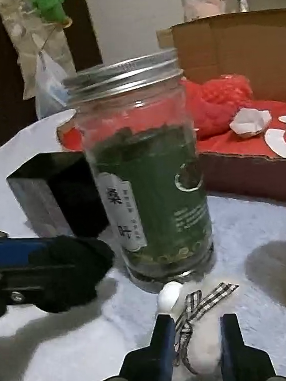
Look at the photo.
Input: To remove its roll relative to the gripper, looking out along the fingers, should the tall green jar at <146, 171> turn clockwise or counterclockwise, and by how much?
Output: turn it 8° clockwise
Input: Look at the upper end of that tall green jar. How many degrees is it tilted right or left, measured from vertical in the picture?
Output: 12° left
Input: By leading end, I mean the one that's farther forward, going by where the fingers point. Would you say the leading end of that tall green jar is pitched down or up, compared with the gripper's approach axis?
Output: down
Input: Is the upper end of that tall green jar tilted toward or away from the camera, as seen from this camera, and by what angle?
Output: 23° toward the camera
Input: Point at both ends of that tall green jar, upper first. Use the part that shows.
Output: <124, 59> and <172, 284>
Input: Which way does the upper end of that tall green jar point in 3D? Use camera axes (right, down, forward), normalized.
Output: x=-0.21, y=-0.90, z=-0.39
